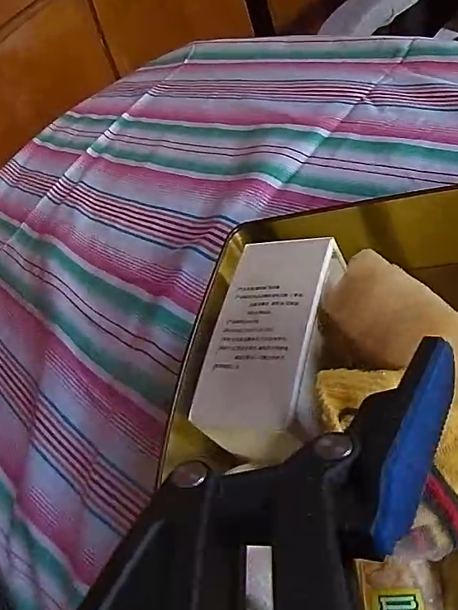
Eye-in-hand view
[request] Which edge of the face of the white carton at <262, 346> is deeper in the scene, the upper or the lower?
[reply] Upper
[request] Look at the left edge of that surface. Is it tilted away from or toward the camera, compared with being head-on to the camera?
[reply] Away
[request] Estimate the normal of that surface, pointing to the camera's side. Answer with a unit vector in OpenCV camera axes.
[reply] [-0.48, -0.59, -0.65]
